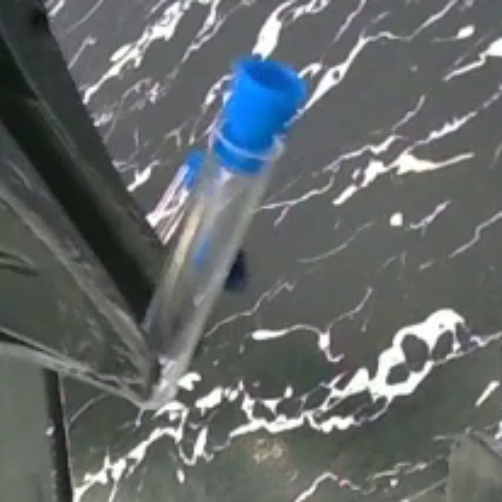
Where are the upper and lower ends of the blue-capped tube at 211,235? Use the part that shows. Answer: 274,62 and 150,403
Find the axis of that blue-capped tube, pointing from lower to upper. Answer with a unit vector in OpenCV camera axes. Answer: (0.30, -0.75, -0.59)
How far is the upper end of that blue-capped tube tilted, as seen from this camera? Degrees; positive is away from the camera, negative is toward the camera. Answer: -38
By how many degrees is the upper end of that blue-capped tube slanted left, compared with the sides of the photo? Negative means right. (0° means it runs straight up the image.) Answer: -20
